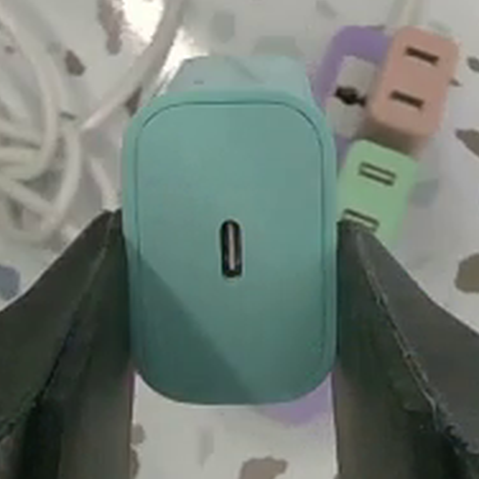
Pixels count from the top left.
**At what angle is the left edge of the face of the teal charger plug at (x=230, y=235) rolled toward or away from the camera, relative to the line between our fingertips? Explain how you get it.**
Normal (right, down, forward): [-0.03, 0.29, -0.96]
Line between the fingertips: [1.00, 0.00, -0.01]
Result: away from the camera by 1 deg

